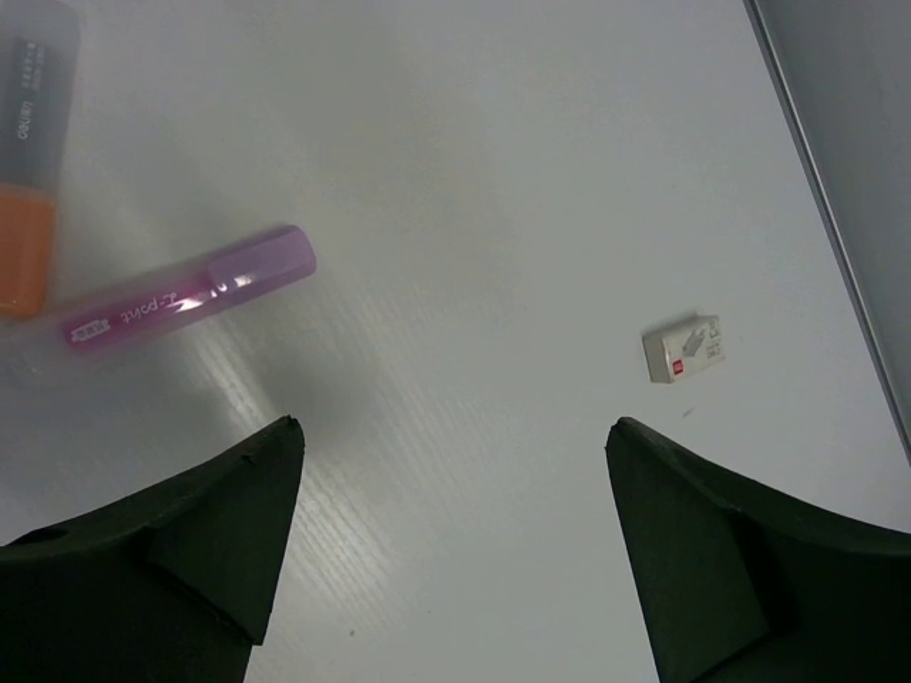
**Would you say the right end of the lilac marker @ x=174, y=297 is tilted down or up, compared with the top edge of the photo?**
Up.

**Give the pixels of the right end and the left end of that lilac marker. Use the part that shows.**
x=309, y=242 and x=8, y=364

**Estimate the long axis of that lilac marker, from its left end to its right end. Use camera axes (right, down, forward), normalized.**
x=0.81, y=-0.43, z=0.38

